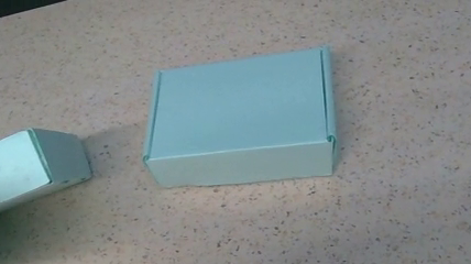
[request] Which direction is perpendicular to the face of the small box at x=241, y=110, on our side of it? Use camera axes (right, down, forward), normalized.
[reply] (-0.19, -0.65, -0.73)
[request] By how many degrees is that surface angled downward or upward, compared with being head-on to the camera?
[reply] 44 deg upward
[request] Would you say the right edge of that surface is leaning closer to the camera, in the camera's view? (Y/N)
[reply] Y
